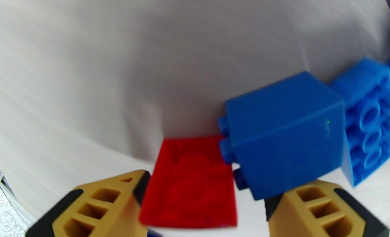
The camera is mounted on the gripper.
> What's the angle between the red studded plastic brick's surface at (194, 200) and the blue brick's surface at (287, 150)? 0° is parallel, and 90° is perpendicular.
81°
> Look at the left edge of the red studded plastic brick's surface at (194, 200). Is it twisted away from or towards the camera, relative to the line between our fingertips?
away
